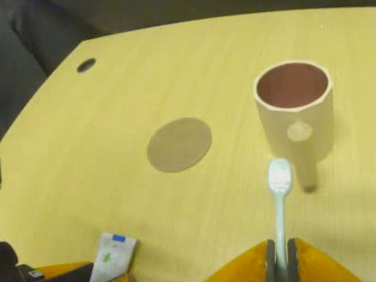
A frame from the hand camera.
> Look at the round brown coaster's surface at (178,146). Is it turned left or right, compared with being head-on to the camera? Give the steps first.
Normal (right, down, forward): (-0.38, -0.58, -0.72)
Result: Left
